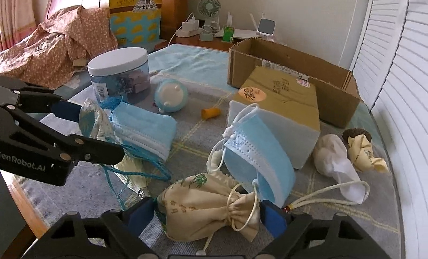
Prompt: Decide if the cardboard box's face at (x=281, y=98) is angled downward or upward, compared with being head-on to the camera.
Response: Upward.

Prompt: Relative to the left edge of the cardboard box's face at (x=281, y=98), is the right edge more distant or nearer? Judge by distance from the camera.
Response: More distant.

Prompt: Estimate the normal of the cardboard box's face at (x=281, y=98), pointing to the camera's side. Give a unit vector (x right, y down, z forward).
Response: x=0.09, y=-0.77, z=-0.64

